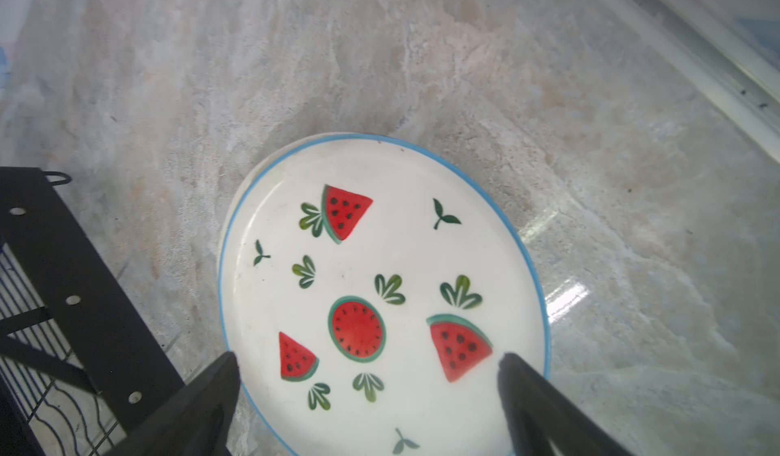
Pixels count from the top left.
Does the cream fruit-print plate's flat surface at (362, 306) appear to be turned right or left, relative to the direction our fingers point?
left
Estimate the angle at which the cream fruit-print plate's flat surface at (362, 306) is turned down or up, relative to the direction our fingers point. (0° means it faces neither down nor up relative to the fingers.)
up by 19 degrees
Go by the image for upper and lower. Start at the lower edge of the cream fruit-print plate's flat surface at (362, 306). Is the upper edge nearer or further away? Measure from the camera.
nearer
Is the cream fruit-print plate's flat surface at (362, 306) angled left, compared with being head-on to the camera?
yes
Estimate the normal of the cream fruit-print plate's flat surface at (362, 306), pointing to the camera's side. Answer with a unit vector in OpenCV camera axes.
[-0.27, 0.17, -0.95]
